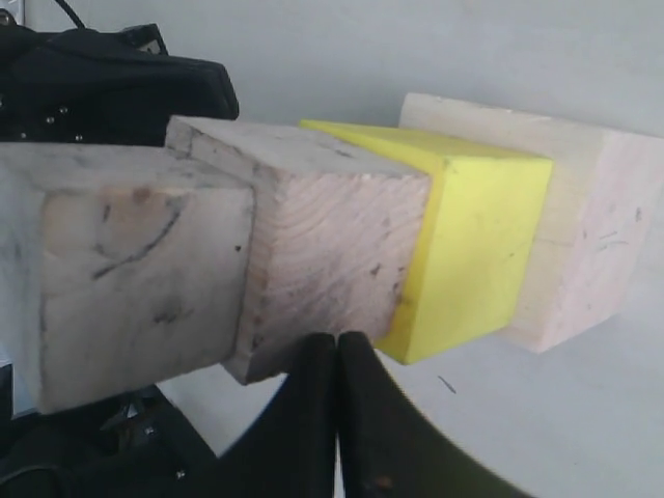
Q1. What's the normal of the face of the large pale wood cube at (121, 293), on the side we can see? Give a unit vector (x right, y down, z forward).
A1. (0.68, 0.31, -0.67)

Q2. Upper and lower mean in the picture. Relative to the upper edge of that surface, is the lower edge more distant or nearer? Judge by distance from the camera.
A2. More distant

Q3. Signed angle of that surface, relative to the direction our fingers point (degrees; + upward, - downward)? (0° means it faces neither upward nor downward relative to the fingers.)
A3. -1

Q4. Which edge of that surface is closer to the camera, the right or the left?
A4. Left

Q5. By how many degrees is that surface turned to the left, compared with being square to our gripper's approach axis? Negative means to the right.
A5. -42

